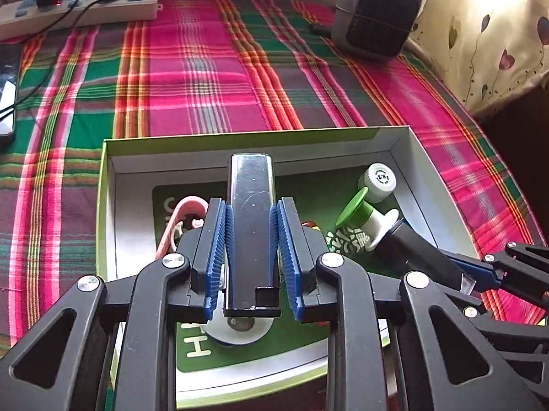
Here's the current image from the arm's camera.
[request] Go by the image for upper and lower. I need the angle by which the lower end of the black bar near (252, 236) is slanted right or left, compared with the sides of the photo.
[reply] Right by 1°
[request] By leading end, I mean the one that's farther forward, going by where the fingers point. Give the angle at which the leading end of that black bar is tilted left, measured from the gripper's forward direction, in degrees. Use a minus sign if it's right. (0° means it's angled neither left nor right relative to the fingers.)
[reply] 0
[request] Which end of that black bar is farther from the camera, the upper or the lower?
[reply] Upper
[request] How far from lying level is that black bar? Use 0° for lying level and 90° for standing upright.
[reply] 2°
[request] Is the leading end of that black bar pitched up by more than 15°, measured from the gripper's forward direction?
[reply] Yes
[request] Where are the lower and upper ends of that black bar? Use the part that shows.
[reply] (253, 317) and (251, 153)
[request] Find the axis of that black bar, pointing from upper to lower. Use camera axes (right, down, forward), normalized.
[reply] [0.06, 0.86, -0.51]
